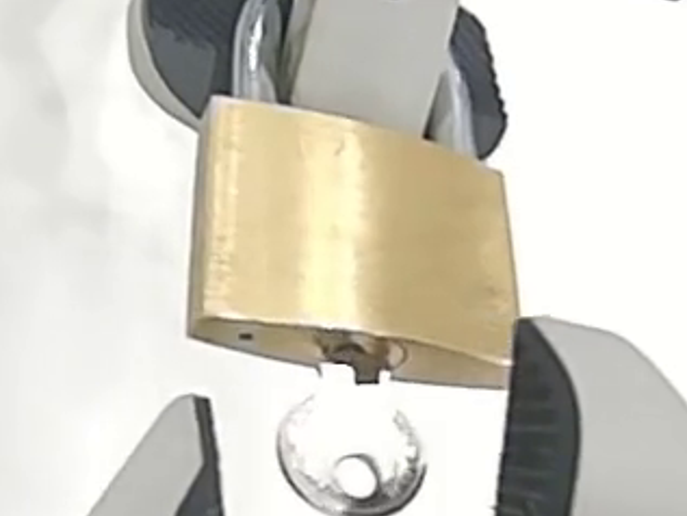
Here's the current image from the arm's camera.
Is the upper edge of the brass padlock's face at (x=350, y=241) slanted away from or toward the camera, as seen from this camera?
away
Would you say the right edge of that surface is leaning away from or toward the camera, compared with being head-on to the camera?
away
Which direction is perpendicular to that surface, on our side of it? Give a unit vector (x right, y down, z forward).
[0.46, -0.35, -0.81]
